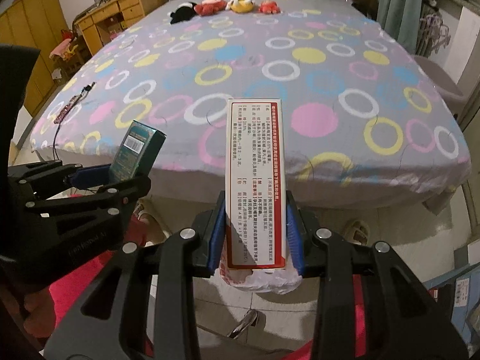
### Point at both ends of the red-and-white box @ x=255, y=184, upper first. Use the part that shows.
x=254, y=98 and x=256, y=269

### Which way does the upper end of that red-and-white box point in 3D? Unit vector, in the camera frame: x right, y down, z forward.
[0.00, -1.00, 0.07]

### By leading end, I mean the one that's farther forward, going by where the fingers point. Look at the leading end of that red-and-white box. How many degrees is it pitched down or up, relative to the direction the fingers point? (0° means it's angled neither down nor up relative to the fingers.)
62° up.

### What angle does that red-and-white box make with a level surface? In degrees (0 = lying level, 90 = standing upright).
23°.

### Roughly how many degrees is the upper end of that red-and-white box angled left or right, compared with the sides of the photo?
1° left.

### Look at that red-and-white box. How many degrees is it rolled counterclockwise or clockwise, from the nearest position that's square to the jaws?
1° counterclockwise.

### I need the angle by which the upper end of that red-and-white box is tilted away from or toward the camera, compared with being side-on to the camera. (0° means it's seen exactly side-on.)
3° away from the camera.

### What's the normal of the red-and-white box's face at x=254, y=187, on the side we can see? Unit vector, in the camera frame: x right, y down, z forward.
[-0.06, -0.07, -1.00]

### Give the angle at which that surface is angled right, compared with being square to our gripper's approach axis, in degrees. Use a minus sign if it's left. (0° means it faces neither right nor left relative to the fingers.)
2

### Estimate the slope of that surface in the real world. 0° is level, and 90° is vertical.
24°.

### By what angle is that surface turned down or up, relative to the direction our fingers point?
28° up.

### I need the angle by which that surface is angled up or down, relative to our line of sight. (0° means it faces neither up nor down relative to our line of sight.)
2° up.

